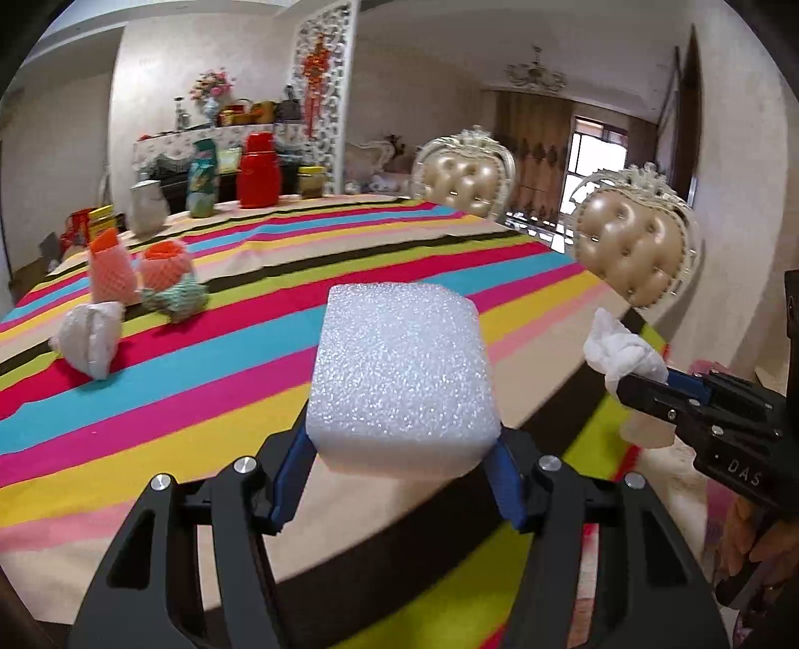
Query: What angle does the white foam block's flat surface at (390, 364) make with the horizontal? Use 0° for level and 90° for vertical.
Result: 18 deg.
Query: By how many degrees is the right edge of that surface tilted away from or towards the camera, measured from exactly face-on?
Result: Away by 4 deg.
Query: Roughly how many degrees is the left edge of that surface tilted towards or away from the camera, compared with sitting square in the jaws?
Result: Towards by 4 deg.
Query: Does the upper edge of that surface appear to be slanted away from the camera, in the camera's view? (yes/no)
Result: Yes.
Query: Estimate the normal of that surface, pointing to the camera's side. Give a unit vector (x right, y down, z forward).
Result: (0.08, -0.64, -0.76)
